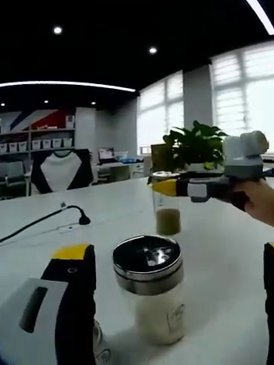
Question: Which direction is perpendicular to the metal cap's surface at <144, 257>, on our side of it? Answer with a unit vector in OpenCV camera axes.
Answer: (-0.06, -0.98, -0.18)

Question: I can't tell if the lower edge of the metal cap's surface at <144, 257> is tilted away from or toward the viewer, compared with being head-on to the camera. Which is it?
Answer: toward

